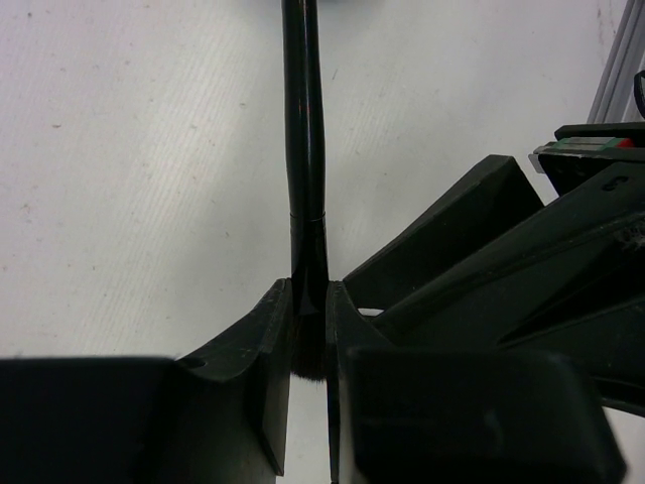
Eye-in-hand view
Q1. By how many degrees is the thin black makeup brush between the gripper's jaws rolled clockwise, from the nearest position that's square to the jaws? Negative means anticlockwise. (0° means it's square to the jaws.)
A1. 0

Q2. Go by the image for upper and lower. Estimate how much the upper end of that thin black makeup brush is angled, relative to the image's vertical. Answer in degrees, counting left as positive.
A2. 2

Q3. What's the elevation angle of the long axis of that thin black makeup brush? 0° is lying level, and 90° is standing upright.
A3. 21 degrees

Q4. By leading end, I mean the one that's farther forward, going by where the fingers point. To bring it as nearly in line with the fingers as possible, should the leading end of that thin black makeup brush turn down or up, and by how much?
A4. Turn it down by 66 degrees

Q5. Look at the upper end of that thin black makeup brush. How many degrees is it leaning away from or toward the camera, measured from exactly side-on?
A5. Toward the camera by 25 degrees

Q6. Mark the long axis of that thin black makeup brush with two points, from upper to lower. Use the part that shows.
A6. 300,0 and 312,380

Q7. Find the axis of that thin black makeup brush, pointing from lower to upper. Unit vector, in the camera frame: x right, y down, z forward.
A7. (-0.01, -0.90, -0.44)

